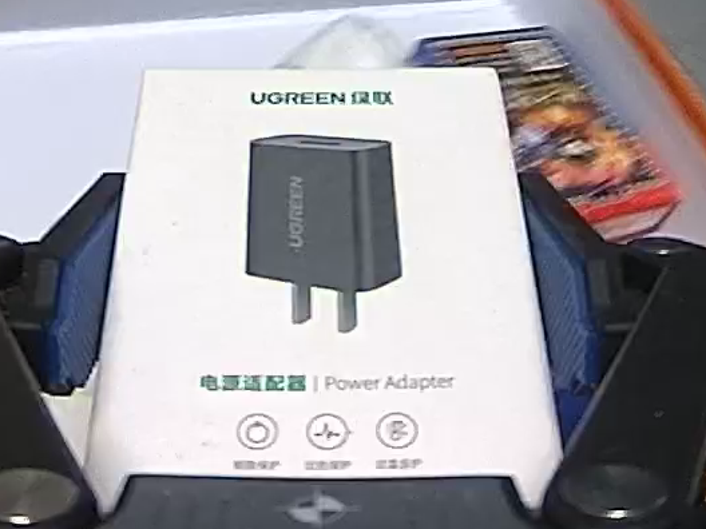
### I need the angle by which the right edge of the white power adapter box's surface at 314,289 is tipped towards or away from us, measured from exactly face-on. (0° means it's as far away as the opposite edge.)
0°

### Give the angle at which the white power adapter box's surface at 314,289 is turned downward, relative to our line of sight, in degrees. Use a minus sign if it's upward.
-40

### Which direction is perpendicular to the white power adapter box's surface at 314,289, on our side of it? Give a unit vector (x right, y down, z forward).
[0.03, -0.66, -0.75]

